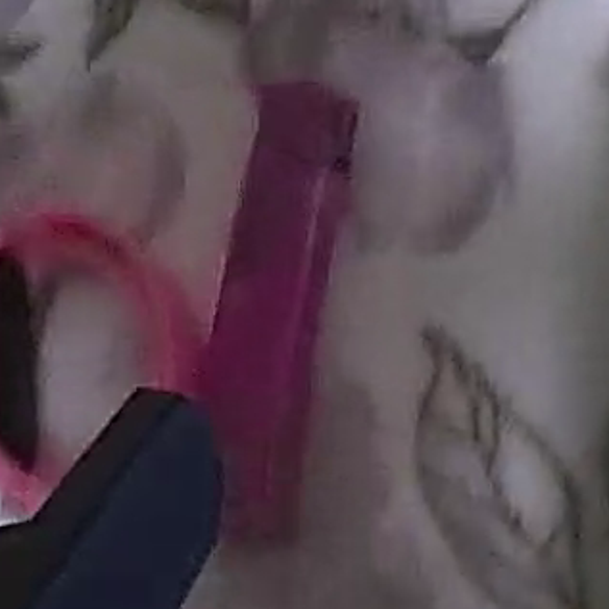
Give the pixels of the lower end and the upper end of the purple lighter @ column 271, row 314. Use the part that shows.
column 239, row 546 and column 314, row 83
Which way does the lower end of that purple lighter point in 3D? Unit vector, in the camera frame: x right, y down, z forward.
x=-0.17, y=0.98, z=-0.14
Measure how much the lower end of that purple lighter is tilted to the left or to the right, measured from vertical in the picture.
9 deg left
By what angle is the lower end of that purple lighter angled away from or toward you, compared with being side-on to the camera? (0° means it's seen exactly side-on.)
8 deg toward
